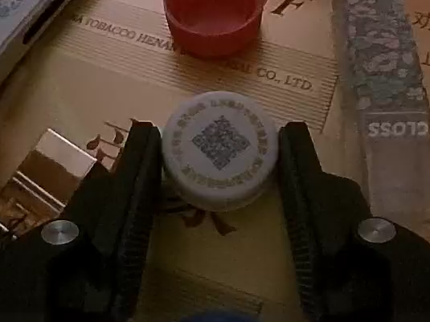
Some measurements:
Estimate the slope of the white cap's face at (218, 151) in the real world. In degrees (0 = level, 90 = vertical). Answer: 5°
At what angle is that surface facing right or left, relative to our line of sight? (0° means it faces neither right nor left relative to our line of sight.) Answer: Left by 2°
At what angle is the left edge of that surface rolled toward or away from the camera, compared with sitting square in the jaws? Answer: Away by 1°
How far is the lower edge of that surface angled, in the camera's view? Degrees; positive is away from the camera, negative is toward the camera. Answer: -18
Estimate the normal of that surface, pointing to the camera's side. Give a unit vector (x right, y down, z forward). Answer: [-0.03, -0.29, -0.96]
